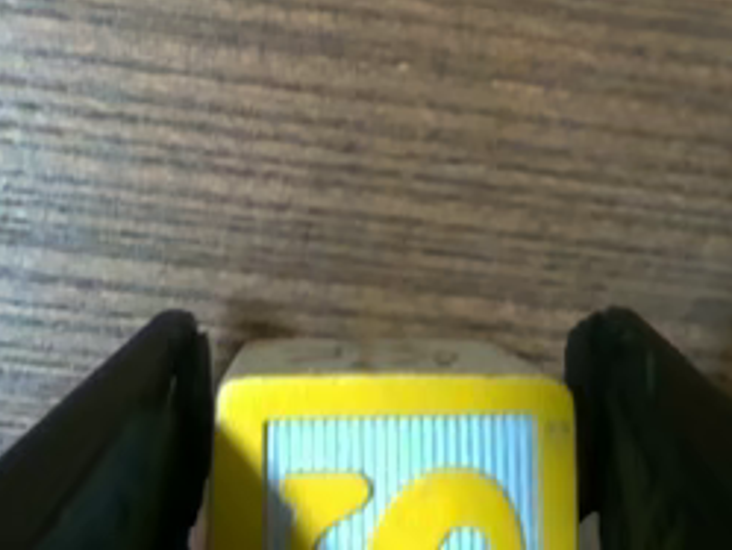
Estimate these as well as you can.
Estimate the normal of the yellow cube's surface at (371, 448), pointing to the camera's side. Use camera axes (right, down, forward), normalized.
[0.03, 0.06, -1.00]
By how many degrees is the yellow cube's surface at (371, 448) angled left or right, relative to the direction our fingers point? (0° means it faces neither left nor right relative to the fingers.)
Right by 4 degrees
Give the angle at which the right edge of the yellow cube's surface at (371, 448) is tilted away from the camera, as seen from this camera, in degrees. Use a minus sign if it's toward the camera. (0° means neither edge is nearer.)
2
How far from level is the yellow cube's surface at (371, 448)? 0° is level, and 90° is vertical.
3 degrees
